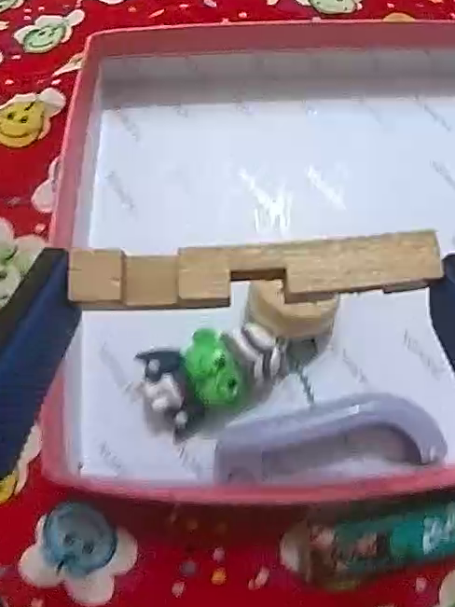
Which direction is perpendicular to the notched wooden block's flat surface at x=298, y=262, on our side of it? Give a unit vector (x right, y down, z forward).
x=-0.02, y=-0.23, z=-0.97
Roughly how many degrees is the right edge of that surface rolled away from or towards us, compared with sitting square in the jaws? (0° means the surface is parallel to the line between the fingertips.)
0°
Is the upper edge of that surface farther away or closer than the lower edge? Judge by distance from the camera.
farther away
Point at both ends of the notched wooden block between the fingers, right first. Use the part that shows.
x=441, y=250 and x=64, y=284
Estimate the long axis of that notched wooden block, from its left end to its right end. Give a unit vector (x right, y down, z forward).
x=1.00, y=-0.08, z=-0.01
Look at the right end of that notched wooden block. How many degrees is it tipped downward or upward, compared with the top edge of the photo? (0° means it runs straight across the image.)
5° up
